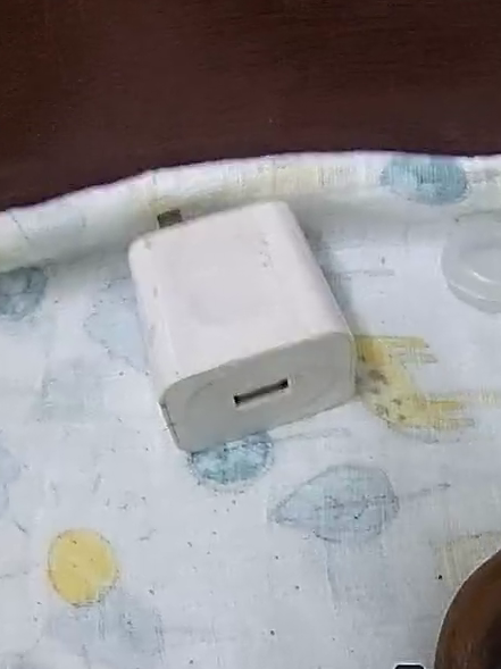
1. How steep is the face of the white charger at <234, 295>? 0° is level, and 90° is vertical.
2 degrees.
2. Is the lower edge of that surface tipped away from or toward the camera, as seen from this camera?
Toward.
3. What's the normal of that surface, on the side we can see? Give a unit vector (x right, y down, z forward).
x=-0.09, y=-0.66, z=-0.75
